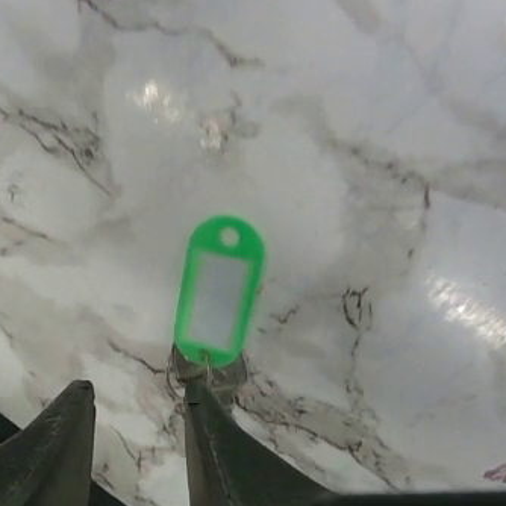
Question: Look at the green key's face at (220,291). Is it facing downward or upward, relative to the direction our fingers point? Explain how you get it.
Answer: Normal (right, down, forward): (-0.18, 0.35, -0.92)
Fingers: (-0.11, -0.69, 0.71)
Result: Up

